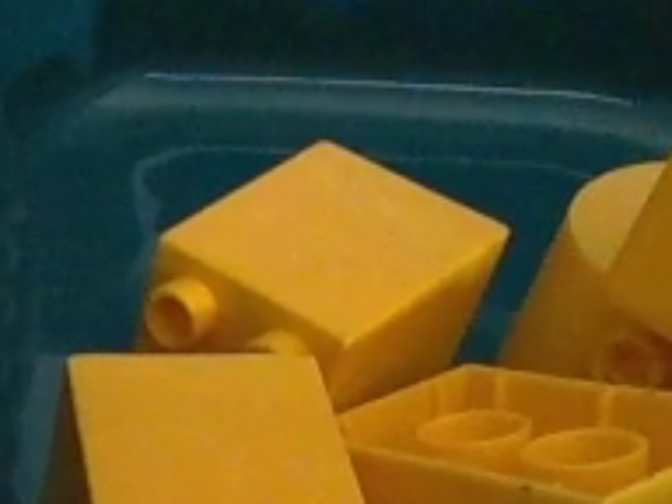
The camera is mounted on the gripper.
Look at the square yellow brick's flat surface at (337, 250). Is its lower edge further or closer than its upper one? closer
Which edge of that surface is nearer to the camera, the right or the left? left
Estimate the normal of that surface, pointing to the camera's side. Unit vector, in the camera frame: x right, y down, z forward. (0.23, -0.79, -0.56)
